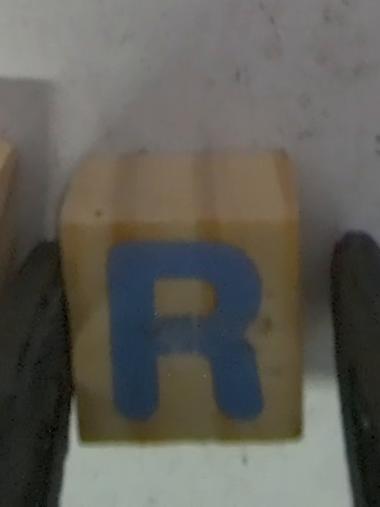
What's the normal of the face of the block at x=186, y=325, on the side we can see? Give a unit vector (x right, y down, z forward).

(-0.06, 0.52, -0.85)

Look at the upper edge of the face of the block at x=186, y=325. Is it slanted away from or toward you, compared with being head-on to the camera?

Toward

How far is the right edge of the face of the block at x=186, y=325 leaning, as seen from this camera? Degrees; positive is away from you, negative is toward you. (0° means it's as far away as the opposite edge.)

-5

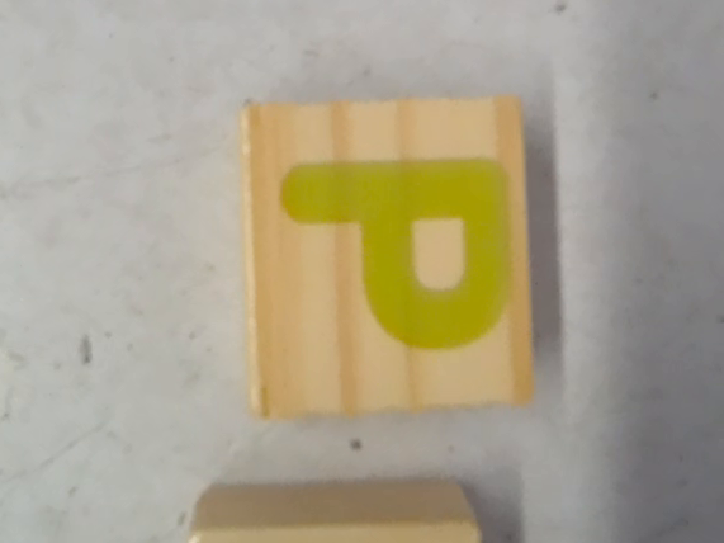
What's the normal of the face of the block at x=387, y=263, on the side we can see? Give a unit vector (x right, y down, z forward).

(0.10, 0.06, -0.99)

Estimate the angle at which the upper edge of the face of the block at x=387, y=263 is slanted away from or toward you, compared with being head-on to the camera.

Toward by 3 deg

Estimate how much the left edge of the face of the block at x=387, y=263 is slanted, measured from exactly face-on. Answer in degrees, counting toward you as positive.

8

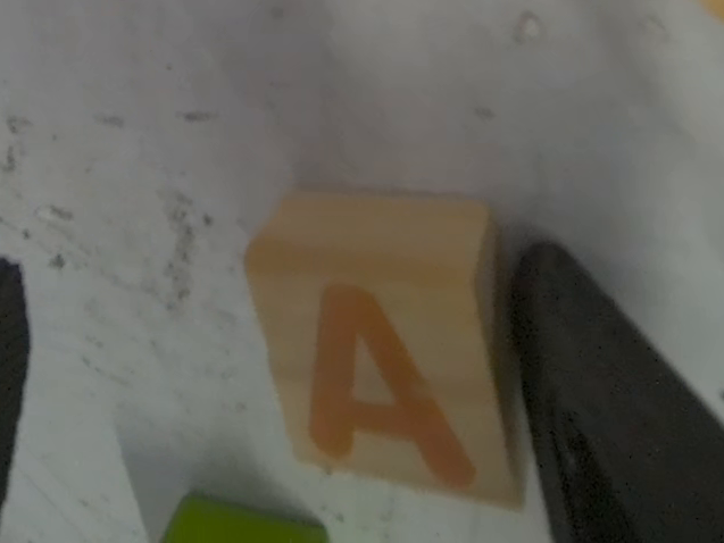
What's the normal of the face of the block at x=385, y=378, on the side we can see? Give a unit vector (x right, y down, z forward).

(-0.31, 0.64, -0.70)

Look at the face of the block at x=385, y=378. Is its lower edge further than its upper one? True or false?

True

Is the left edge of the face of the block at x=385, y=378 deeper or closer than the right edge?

Deeper

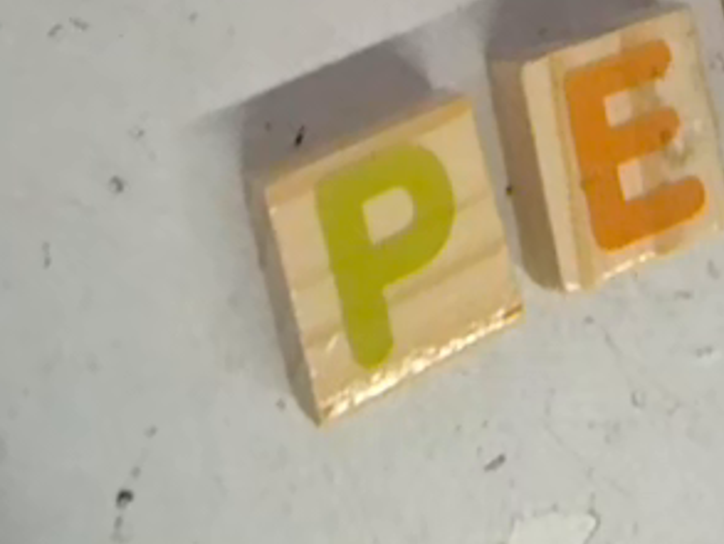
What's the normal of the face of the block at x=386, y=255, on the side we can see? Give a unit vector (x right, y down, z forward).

(0.28, 0.17, -0.94)

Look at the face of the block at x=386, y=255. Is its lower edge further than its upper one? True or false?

True

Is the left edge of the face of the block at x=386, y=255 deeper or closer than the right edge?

Closer

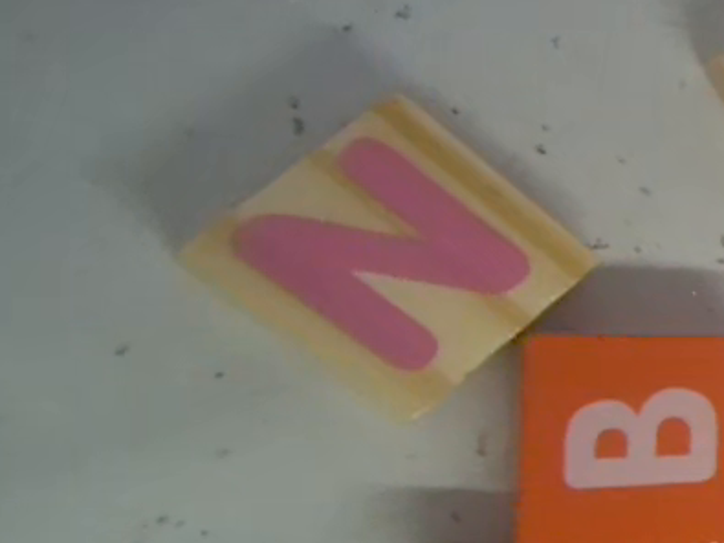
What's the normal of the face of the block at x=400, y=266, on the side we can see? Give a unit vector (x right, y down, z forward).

(-0.02, -0.03, -1.00)

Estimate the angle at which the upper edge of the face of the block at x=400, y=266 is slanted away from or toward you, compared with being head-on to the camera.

Away by 2 deg

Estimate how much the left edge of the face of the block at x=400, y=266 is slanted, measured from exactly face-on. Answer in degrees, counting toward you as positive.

0

